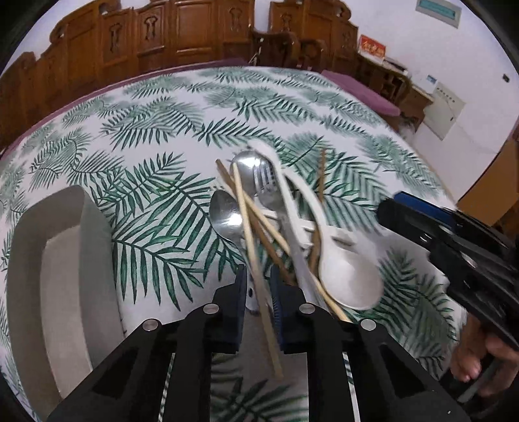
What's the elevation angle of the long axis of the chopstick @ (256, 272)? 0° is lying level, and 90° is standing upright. 7°
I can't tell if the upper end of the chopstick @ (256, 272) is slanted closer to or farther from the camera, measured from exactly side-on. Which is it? farther from the camera
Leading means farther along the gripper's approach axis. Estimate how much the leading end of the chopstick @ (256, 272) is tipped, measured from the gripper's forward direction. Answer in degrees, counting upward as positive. 51
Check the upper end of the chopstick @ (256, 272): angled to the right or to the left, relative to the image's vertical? to the left
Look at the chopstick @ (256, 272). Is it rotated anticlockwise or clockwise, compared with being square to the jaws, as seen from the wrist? anticlockwise
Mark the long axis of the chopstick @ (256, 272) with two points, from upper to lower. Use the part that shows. (234, 163) and (280, 378)
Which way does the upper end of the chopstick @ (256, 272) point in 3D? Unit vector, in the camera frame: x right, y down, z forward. [-0.21, -0.88, 0.43]
